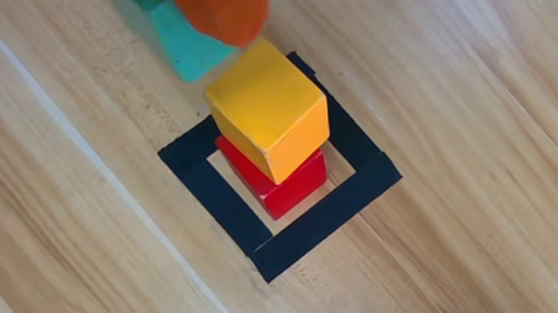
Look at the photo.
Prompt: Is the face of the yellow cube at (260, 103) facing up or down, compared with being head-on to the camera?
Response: up

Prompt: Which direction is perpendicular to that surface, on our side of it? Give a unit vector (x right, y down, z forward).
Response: x=-0.15, y=-0.39, z=-0.91

